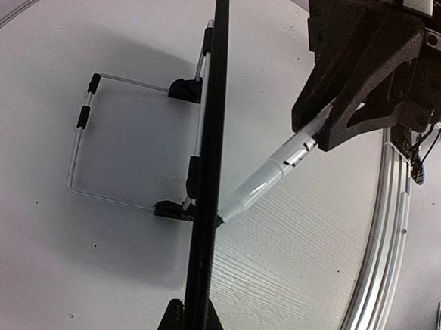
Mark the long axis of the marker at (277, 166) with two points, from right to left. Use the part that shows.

(337, 105) and (214, 224)

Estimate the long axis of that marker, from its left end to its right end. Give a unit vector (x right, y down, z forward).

(0.73, -0.62, 0.31)

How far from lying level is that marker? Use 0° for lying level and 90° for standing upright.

11 deg

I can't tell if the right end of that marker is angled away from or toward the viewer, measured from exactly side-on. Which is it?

away from the viewer

